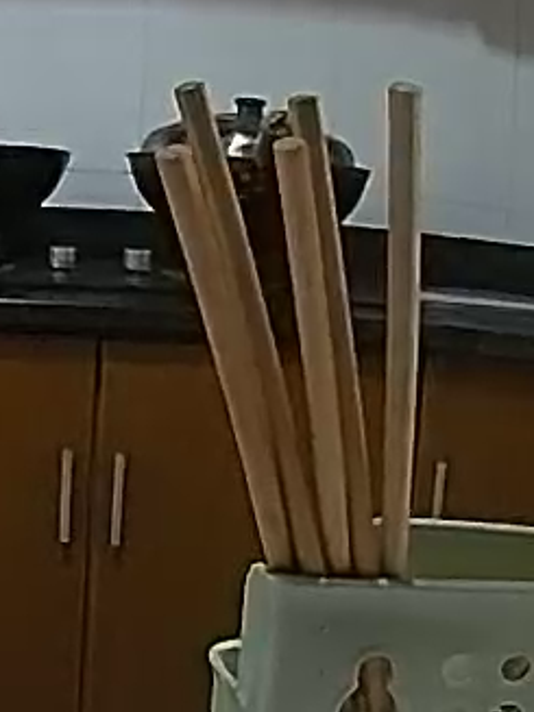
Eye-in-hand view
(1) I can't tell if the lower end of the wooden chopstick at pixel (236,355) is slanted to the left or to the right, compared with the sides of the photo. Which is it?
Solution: Right
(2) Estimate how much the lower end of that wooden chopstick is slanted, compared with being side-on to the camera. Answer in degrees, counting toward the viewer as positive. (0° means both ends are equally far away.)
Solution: -32
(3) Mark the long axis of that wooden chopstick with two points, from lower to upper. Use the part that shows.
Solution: (289,569) and (177,144)
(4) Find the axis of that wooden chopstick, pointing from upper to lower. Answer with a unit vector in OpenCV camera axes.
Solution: (0.19, 0.83, 0.52)
